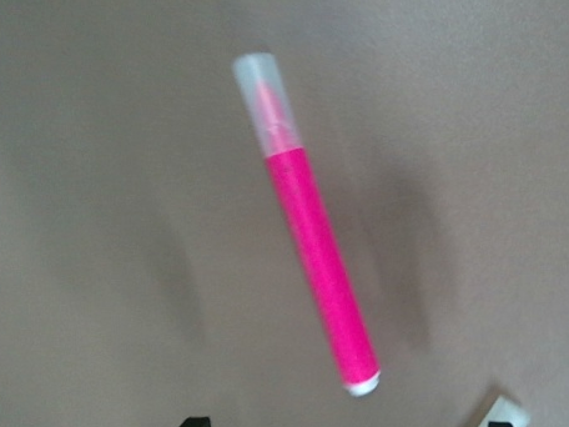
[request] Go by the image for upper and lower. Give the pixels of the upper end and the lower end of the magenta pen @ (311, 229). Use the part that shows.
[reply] (249, 54) and (370, 392)
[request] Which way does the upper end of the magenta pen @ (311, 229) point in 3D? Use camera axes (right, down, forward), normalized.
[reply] x=-0.33, y=-0.94, z=0.08
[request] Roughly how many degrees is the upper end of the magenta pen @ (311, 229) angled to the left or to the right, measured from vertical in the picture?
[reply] left by 20 degrees
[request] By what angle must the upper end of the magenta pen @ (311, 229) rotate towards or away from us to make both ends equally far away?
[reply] turn it towards us by 2 degrees
